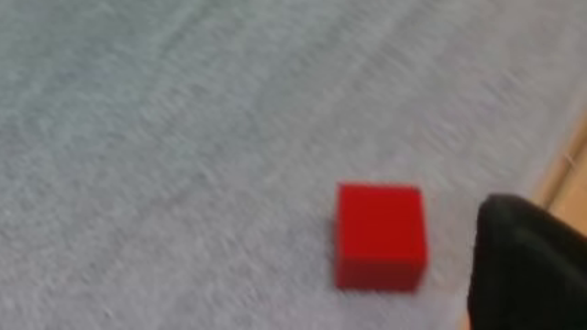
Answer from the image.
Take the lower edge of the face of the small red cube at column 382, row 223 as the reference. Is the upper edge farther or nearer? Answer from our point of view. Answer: farther
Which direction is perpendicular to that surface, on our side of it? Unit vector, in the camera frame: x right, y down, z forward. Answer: [0.02, -0.47, -0.88]
